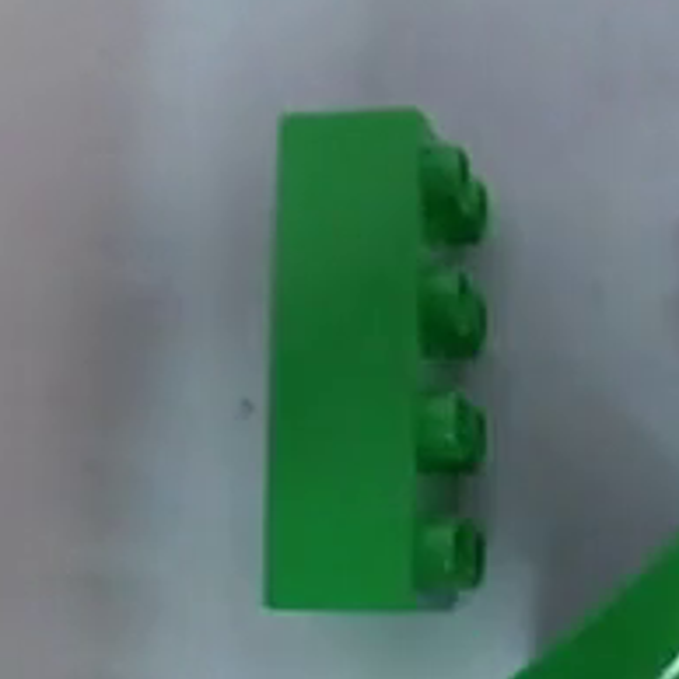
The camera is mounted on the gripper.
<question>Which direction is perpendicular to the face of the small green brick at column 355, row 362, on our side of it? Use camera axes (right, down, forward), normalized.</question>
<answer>[-0.23, -0.17, -0.96]</answer>
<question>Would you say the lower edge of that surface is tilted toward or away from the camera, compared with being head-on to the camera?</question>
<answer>Toward the camera</answer>
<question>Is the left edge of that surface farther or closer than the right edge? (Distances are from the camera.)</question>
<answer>Farther</answer>
